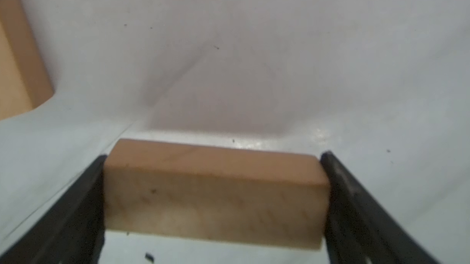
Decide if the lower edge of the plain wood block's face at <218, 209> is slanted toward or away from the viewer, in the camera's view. away
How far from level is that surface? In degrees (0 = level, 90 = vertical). 2°
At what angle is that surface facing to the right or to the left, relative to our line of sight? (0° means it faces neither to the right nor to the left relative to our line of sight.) 0°
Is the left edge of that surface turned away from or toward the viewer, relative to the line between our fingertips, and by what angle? 1° away
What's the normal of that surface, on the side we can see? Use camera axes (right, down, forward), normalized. [0.06, 0.52, -0.85]
